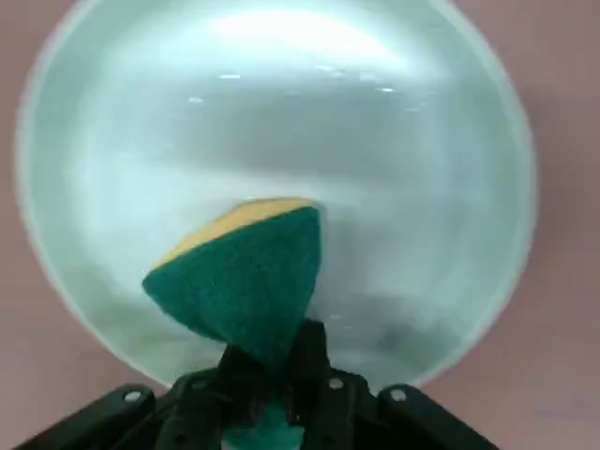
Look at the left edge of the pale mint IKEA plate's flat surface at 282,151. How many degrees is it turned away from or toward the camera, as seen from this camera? 7 degrees away from the camera
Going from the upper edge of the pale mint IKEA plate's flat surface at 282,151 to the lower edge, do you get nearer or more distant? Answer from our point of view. more distant
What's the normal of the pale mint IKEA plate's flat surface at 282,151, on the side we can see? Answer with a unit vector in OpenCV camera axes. x=-0.08, y=0.38, z=-0.92
